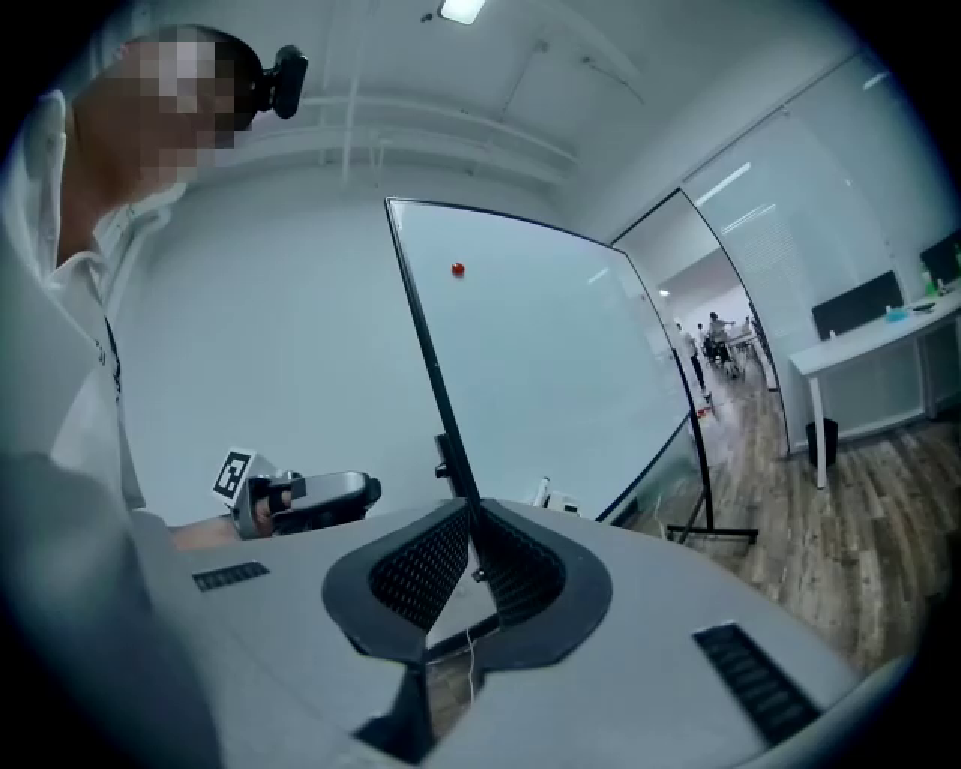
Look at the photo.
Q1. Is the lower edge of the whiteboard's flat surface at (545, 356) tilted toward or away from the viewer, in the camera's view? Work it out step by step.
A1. Normal (right, down, forward): [0.43, -0.26, -0.87]
Result: toward

